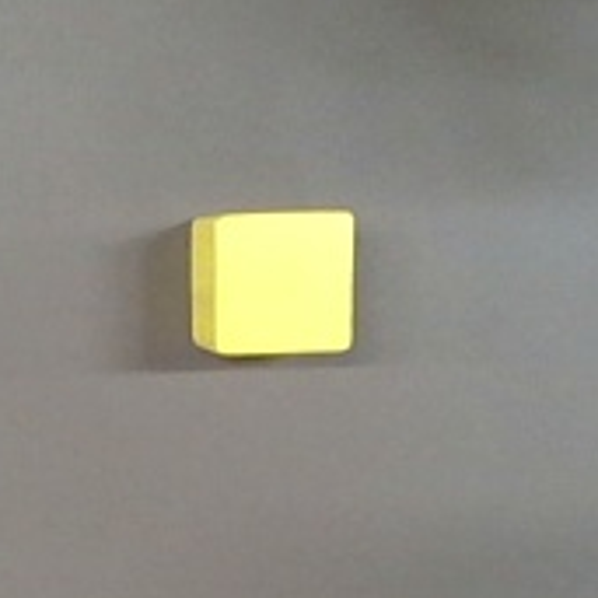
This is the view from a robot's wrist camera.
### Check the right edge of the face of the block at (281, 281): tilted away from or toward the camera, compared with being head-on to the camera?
Away from the camera

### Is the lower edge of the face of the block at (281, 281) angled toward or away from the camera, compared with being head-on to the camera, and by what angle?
2° away from the camera

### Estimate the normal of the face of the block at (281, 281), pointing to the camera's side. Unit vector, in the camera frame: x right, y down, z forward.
x=0.28, y=0.04, z=-0.96

